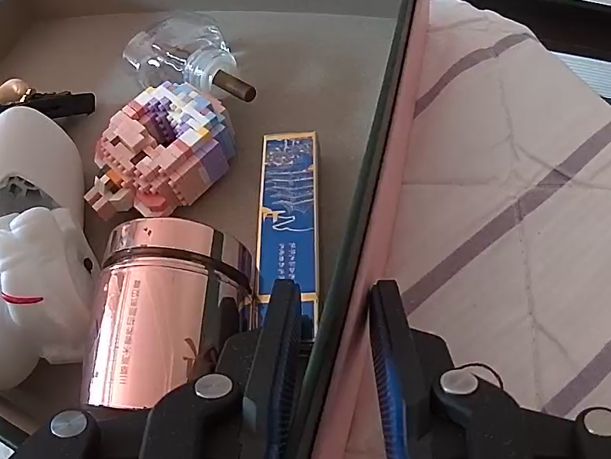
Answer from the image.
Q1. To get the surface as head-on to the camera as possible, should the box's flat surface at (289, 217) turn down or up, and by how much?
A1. turn it down by 32°

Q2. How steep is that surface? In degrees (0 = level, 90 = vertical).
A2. 3°

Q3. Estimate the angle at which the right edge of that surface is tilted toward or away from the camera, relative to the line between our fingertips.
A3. toward the camera by 2°

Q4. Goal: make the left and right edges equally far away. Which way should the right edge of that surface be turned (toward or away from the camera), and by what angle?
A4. turn it away from the camera by 8°

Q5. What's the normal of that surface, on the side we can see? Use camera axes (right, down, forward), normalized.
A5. x=-0.08, y=-0.50, z=-0.86

